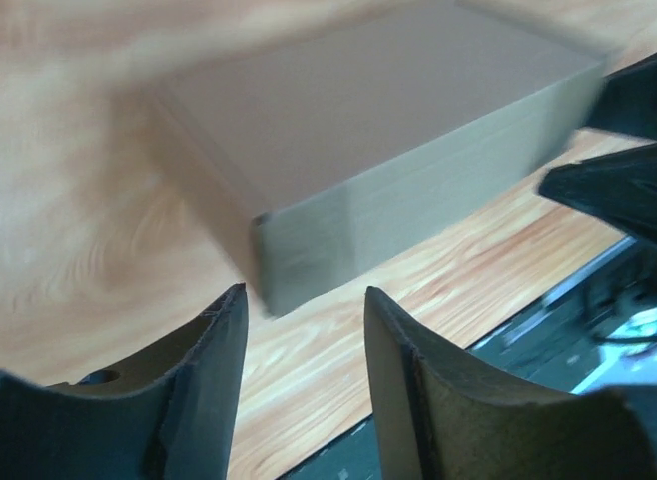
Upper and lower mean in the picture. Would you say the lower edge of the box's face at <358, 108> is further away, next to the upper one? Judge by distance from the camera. no
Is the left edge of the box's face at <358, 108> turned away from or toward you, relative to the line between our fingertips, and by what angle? 3 deg away
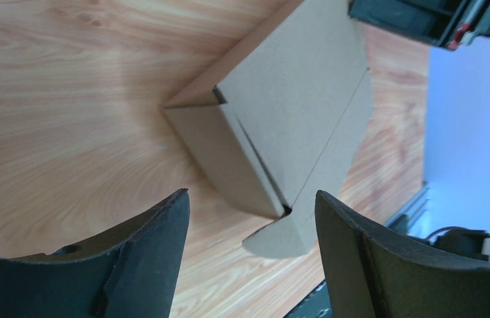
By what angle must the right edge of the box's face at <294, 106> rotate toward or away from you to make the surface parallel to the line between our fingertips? turn it 46 deg toward me
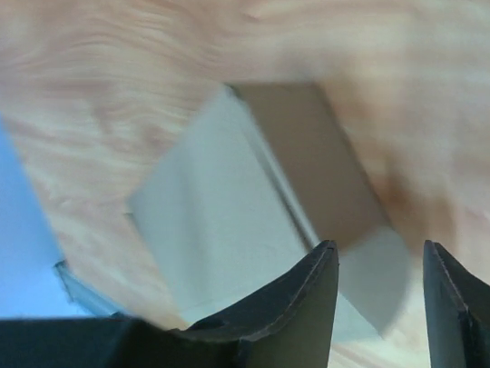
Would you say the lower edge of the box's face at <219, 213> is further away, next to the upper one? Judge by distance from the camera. yes
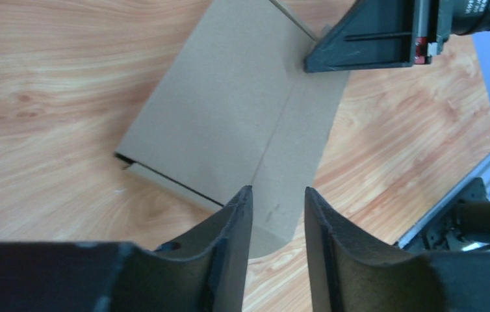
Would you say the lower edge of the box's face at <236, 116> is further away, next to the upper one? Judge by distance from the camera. no
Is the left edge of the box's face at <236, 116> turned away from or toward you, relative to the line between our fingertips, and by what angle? 30 deg toward
